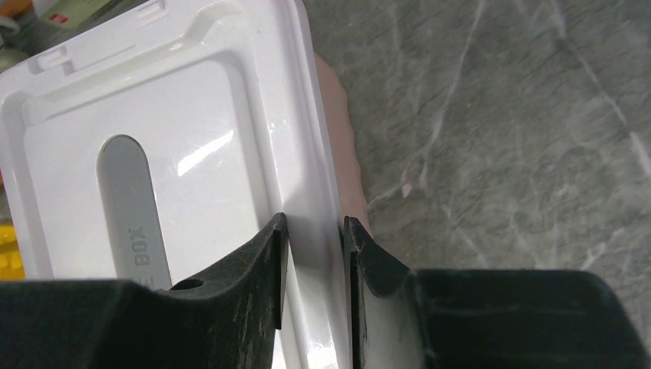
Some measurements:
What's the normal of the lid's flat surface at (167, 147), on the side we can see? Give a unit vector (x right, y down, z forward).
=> [-0.35, 0.08, -0.93]
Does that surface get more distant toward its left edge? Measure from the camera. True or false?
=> true
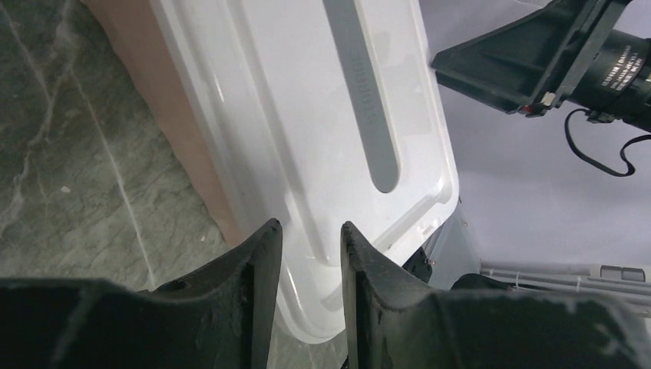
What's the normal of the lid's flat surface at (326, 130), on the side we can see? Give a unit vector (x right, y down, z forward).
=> [0.70, -0.03, -0.72]
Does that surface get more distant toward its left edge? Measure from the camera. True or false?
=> false
